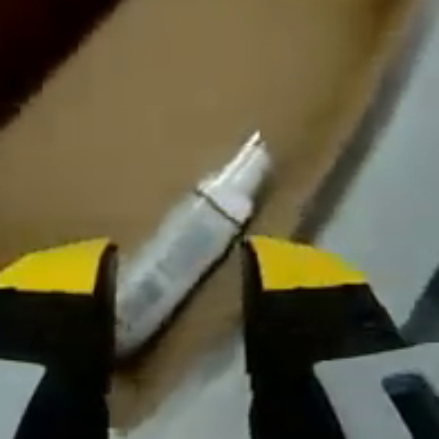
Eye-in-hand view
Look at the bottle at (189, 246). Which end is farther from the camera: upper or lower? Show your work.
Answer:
Ends: upper (266, 139); lower (107, 348)
Axis, lower to upper (right, down, forward): (0.55, -0.79, 0.25)
Result: Upper.
